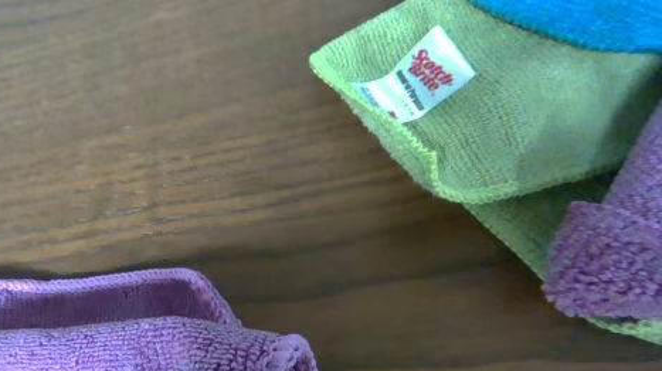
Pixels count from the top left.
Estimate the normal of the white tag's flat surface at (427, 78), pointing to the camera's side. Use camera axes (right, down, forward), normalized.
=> [-0.52, -0.03, -0.85]
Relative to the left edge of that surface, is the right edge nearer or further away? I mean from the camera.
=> Nearer
